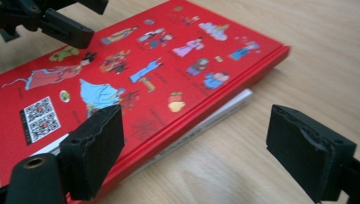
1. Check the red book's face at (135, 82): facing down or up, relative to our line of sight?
Up
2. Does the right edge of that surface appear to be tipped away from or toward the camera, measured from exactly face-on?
Toward the camera
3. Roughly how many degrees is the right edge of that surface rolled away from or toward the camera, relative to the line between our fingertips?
Toward the camera by 5 degrees
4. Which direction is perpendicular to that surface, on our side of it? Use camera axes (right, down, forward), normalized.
[-0.08, -0.60, -0.79]
